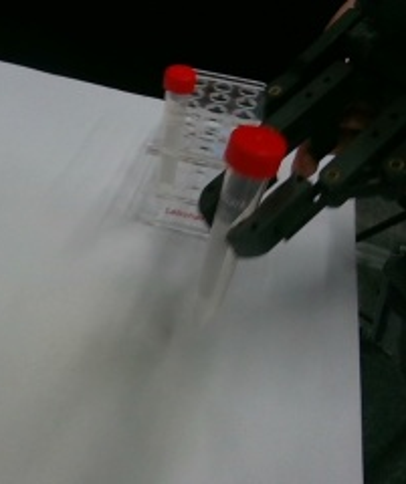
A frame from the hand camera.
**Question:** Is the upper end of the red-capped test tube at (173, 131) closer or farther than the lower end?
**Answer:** Closer.

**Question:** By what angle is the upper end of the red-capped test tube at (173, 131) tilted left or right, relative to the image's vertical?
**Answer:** 7 degrees right.

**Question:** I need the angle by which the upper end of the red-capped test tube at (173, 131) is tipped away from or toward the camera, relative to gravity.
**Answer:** 1 degree away from the camera.

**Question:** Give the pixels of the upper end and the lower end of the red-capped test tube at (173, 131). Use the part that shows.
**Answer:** (181, 65) and (165, 193)

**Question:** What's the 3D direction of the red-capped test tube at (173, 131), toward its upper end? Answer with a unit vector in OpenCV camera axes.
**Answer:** (0.16, -0.74, -0.66)

